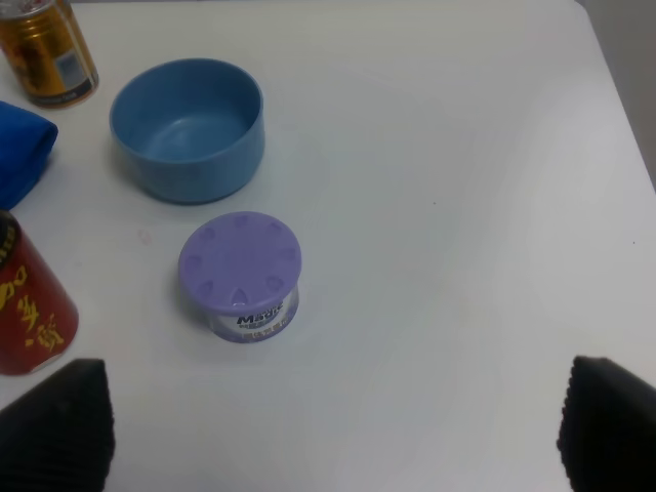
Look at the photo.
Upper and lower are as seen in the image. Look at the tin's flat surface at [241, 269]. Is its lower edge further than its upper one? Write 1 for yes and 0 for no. 0
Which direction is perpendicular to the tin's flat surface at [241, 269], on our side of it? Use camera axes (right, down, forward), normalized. (0.01, -0.56, -0.83)
